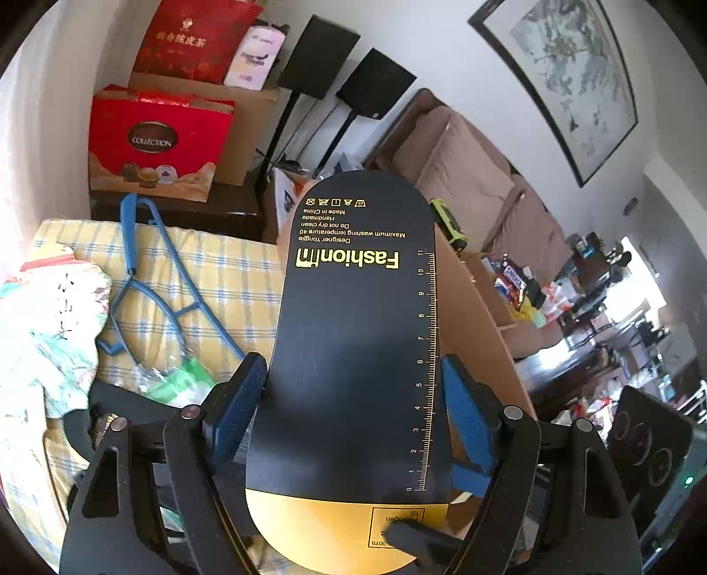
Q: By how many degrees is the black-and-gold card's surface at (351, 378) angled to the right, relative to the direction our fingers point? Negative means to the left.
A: -3
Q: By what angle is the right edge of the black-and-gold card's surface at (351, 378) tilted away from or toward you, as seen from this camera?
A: Toward me by 1 deg.
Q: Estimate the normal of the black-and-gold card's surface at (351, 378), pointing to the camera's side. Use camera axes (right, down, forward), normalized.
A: (-0.02, -0.33, -0.94)
